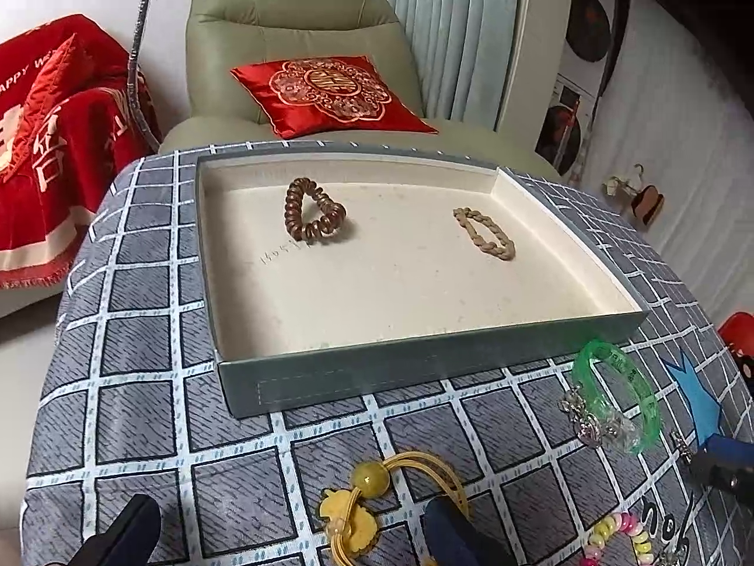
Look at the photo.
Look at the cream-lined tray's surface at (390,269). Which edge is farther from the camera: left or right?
the right edge
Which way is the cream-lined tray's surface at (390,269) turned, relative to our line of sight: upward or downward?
upward
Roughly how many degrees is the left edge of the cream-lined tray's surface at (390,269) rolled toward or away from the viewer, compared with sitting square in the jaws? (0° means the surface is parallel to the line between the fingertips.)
toward the viewer by 1 degree
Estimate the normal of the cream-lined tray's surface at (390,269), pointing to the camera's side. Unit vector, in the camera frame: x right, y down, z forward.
[0.20, -0.77, -0.60]
